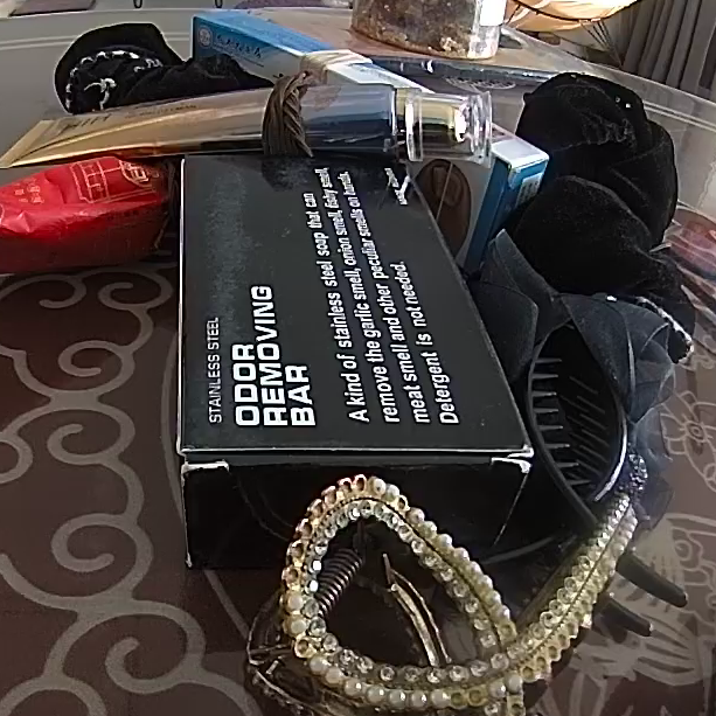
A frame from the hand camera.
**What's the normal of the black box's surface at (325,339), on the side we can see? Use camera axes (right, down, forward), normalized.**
x=0.16, y=-0.74, z=-0.65

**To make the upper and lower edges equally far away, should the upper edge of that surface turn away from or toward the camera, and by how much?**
turn it 50 degrees toward the camera

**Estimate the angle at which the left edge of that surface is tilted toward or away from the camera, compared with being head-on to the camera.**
11 degrees toward the camera

